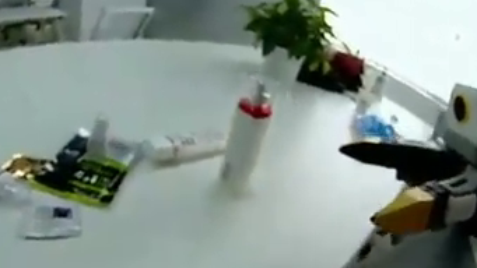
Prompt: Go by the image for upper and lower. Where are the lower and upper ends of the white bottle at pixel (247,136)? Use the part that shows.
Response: (229,191) and (262,81)

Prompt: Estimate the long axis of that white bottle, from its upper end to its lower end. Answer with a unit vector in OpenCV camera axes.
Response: (-0.28, 0.90, 0.35)

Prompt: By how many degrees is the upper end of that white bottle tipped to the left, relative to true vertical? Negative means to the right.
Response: 0

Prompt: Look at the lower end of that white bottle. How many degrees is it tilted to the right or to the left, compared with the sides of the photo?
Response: Left by 17°

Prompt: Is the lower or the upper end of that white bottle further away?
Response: Lower

